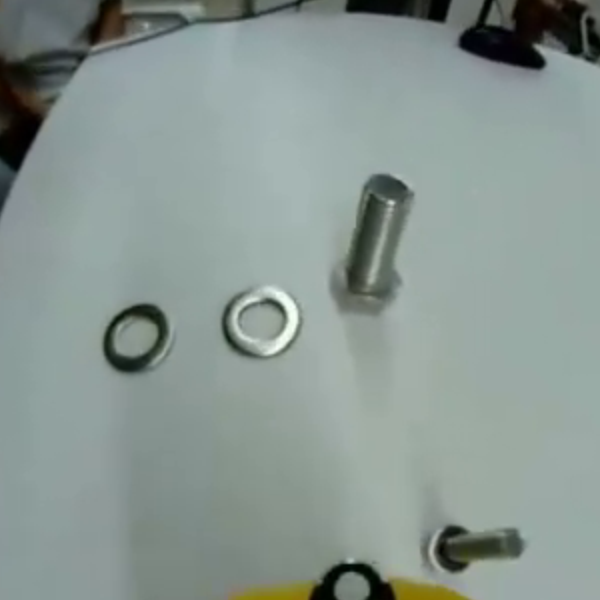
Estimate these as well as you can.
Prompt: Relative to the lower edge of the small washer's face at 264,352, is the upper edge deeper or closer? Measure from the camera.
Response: deeper

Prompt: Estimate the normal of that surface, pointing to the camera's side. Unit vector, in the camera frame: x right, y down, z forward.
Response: (0.01, -0.55, -0.84)

